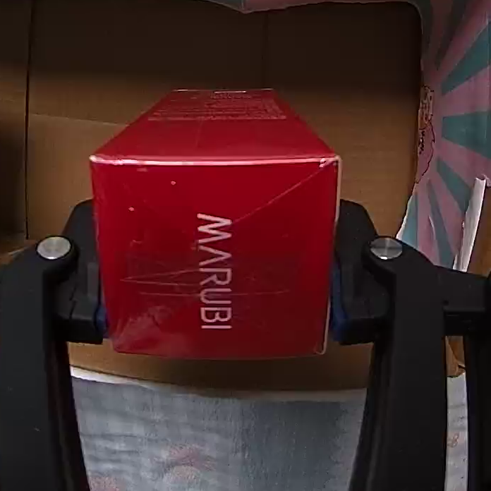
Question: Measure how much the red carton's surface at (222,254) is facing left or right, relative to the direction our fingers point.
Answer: 0°

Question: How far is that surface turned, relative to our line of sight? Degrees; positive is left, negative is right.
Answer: -1

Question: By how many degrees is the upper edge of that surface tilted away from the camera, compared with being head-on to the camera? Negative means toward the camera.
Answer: -28

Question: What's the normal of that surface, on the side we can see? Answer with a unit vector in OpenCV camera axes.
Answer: x=0.07, y=0.45, z=-0.89

